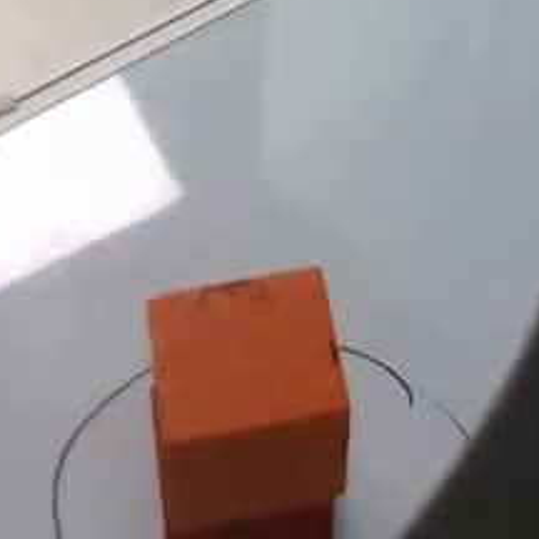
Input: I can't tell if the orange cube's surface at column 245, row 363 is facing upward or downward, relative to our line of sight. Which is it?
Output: Up.
